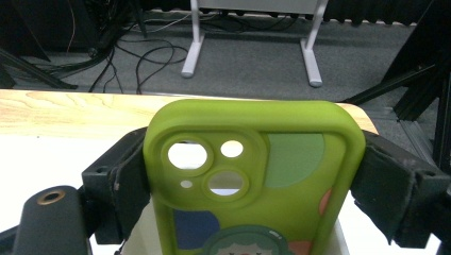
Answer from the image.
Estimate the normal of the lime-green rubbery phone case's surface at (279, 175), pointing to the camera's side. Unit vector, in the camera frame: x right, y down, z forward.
[0.03, 0.40, -0.91]

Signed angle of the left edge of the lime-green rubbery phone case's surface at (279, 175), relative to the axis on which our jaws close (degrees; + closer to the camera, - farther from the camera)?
2

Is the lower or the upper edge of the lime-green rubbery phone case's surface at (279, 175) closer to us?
The upper edge.

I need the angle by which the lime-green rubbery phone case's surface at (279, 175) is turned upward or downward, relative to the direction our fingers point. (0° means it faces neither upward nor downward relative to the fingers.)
Downward by 6 deg.

